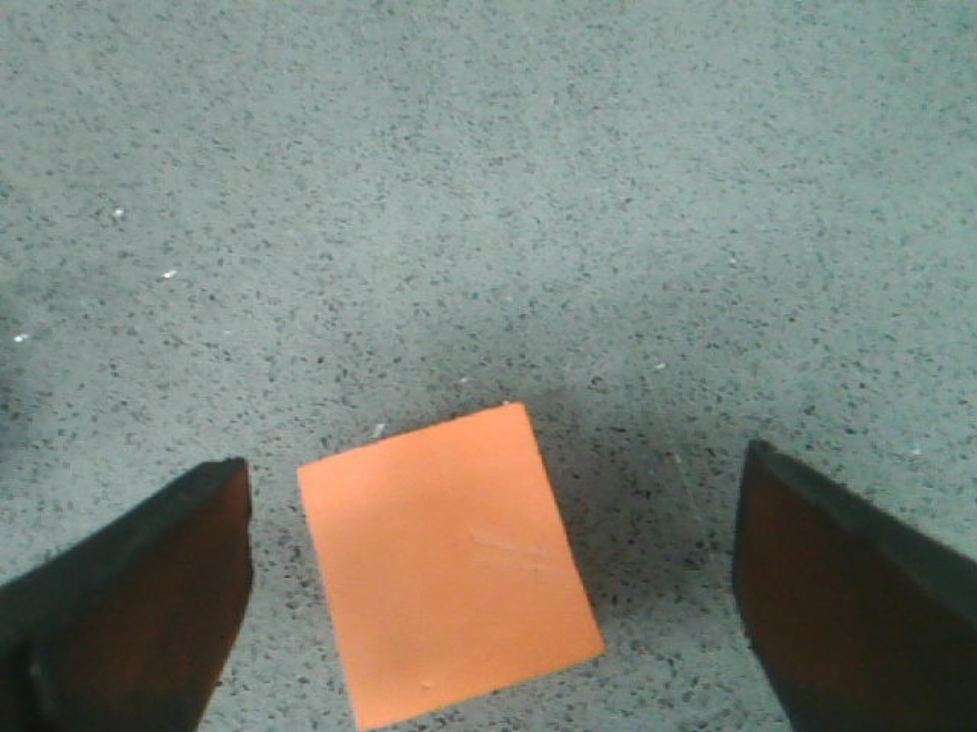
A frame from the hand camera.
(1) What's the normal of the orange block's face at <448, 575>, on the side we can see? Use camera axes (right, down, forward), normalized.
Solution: [0.02, -0.32, -0.95]
